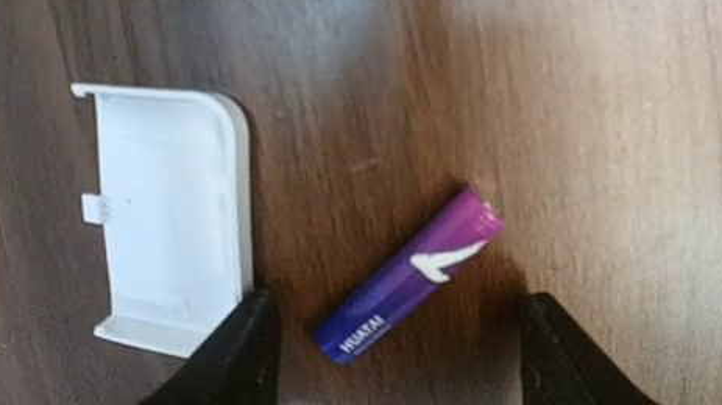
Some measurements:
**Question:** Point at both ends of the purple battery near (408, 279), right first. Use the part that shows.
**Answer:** (486, 202) and (326, 353)

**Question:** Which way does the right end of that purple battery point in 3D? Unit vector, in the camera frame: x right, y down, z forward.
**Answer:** [0.67, -0.70, -0.27]

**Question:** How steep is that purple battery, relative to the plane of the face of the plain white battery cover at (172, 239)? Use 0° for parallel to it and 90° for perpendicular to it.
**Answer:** 3°

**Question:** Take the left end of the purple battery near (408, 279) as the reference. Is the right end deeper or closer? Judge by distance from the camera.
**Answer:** closer

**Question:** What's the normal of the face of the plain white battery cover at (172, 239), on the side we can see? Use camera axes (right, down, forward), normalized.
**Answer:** [-0.18, 0.27, -0.95]

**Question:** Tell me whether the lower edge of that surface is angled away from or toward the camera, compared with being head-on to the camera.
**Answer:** away from the camera

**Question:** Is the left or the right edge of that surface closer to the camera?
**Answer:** the right edge

